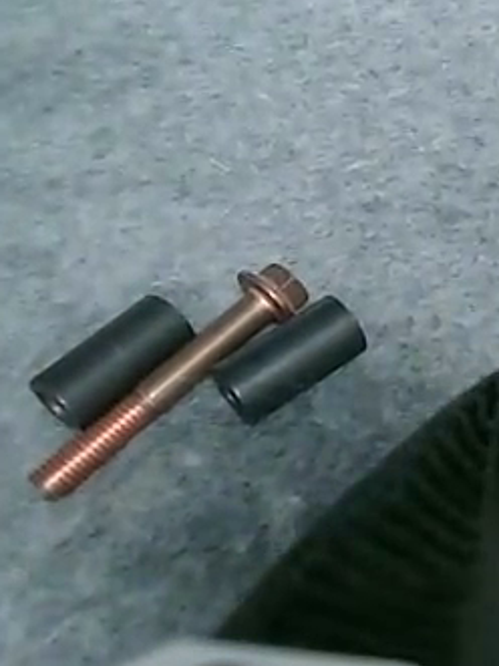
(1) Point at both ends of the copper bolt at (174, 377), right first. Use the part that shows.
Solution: (293, 275) and (41, 494)
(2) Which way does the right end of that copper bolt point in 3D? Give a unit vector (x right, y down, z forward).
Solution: [0.71, -0.68, 0.20]
